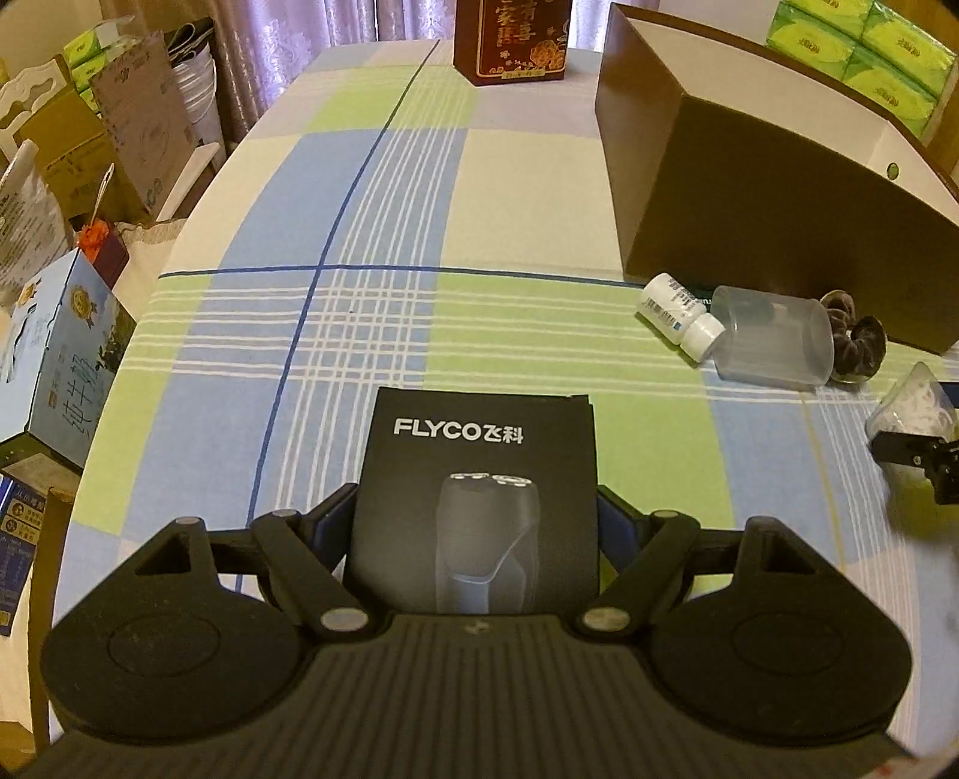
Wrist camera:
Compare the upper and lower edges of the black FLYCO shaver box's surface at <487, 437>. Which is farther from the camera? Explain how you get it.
Normal (right, down, forward): (0.01, -0.48, -0.87)
Result: The upper edge

